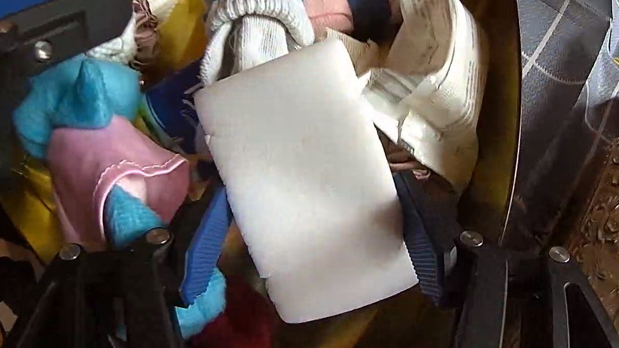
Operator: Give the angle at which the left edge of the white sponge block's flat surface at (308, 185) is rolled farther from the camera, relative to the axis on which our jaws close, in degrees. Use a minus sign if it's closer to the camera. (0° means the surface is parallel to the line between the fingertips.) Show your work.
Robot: Normal (right, down, forward): [-0.03, 0.12, -0.99]
Line between the fingertips: [1.00, 0.00, -0.01]
Result: 1
